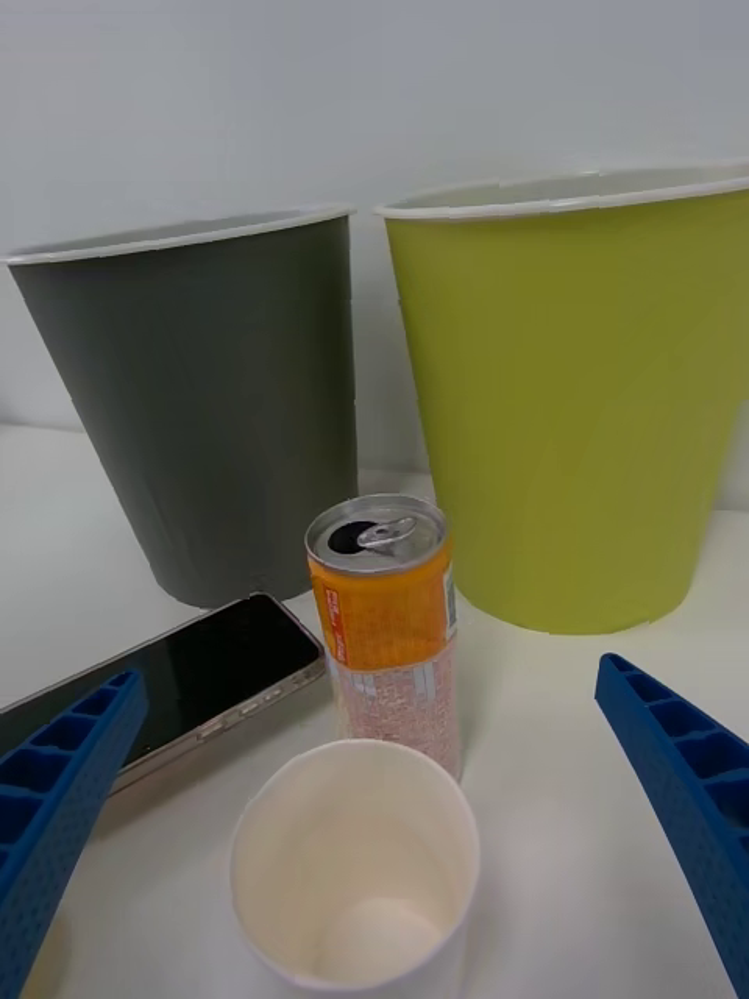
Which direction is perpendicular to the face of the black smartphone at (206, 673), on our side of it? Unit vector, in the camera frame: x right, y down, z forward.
(-0.10, -0.88, -0.47)

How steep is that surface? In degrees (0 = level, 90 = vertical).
1 deg.

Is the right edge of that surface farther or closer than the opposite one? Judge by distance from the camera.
Closer.

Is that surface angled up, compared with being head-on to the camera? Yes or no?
Yes.

